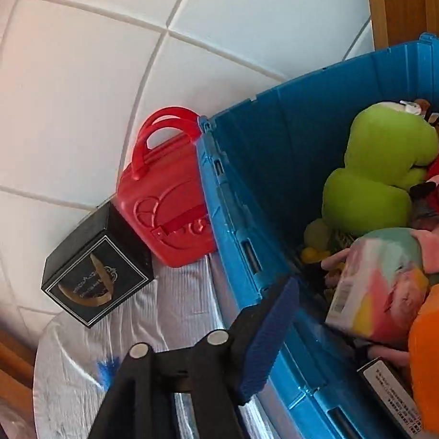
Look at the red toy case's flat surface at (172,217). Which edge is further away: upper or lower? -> Lower.
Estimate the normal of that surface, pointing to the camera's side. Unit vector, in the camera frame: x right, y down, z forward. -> [0.09, 0.60, -0.80]
